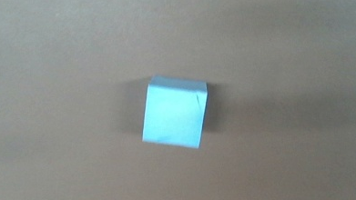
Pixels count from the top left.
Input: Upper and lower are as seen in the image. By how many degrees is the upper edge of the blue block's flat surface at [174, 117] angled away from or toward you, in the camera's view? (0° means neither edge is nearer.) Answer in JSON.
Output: {"direction": "toward", "degrees": 16}
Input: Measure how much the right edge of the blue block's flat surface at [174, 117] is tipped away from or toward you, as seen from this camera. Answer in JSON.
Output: {"direction": "toward", "degrees": 3}
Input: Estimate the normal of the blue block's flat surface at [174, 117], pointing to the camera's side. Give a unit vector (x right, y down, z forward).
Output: x=-0.04, y=0.23, z=-0.97
